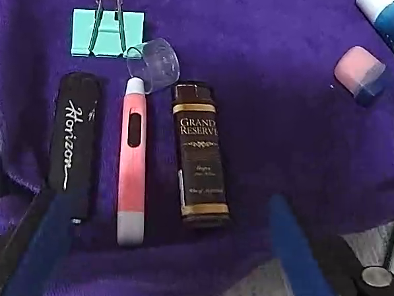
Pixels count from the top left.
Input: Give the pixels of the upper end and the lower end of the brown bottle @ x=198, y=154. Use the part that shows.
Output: x=190, y=81 and x=206, y=227
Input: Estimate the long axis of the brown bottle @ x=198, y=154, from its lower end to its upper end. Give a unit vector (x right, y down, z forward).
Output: x=-0.10, y=-0.90, z=0.42
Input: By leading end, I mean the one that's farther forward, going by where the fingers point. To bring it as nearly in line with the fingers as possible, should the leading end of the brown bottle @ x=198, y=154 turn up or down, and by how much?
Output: turn it 42 degrees down
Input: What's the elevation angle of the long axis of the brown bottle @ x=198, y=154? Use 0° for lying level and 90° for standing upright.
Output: 0 degrees
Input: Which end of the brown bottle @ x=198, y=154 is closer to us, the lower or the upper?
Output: lower
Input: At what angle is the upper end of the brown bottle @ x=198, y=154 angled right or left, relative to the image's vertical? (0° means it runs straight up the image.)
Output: 6 degrees left
